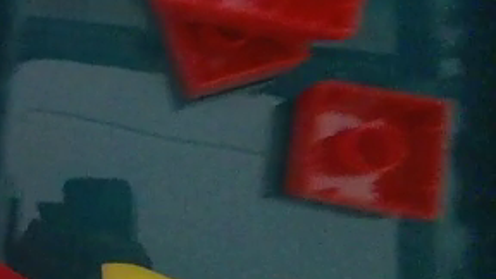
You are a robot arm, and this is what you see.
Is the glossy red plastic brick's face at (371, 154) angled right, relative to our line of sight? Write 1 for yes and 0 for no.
1
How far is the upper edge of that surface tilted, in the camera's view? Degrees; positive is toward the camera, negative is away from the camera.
-4
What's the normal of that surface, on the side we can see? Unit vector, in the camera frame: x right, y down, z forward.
(0.13, -0.08, -0.99)
